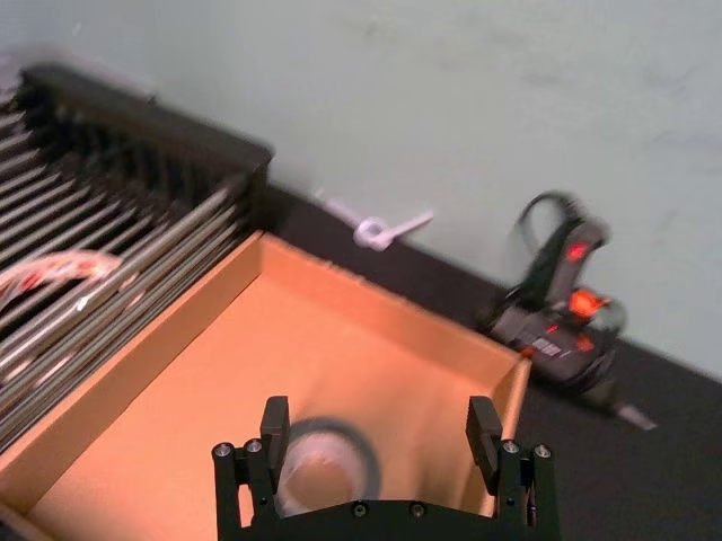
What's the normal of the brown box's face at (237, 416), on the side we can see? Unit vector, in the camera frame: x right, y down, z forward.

x=0.15, y=-0.71, z=-0.69

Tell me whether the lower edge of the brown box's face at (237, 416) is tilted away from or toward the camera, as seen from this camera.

toward the camera

